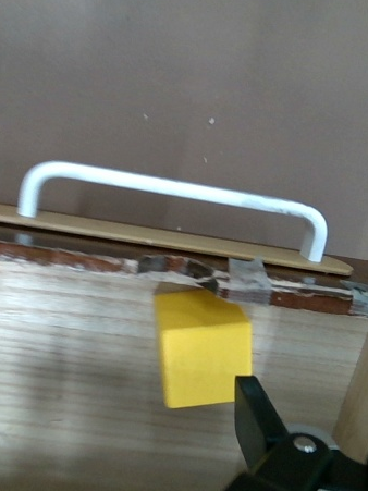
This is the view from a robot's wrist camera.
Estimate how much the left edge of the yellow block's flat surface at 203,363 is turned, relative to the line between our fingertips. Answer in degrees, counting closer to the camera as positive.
1
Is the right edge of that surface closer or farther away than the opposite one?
Farther away.
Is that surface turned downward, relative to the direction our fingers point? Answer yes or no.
Yes.
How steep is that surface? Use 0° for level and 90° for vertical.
3°.
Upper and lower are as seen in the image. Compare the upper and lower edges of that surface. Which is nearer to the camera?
Upper.
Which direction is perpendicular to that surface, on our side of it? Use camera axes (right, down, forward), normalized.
(0.13, 0.31, -0.94)
